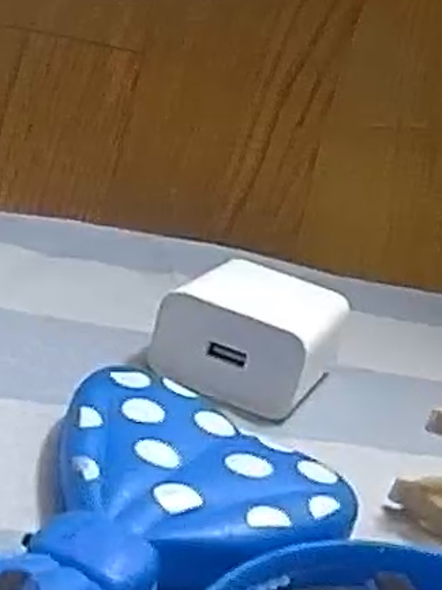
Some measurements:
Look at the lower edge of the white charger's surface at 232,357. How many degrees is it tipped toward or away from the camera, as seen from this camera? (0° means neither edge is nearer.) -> Away from the camera by 8°
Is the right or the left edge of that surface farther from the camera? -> The left edge
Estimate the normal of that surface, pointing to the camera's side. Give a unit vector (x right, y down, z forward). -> (-0.30, 0.07, -0.95)
